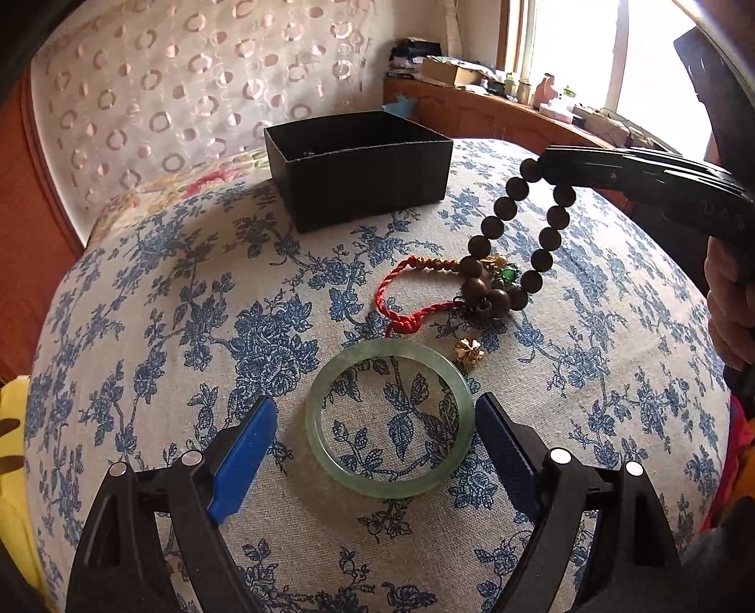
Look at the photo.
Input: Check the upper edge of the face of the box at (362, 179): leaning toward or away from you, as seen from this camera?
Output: Toward
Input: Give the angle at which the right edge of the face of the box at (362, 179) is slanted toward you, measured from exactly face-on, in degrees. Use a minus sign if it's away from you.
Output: -25
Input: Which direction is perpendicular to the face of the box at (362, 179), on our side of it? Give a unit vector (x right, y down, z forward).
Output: [0.43, 0.70, -0.57]
